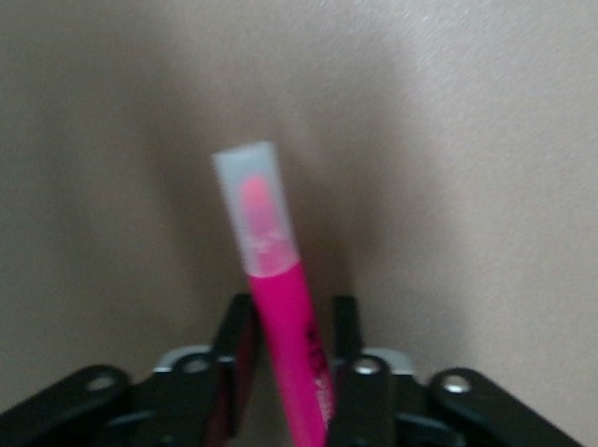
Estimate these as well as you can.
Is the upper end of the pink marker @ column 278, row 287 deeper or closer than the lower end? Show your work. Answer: Ends: upper column 242, row 147; lower column 320, row 446
Axis, lower to upper (right, down, forward): [-0.25, -0.94, -0.22]
Result: closer
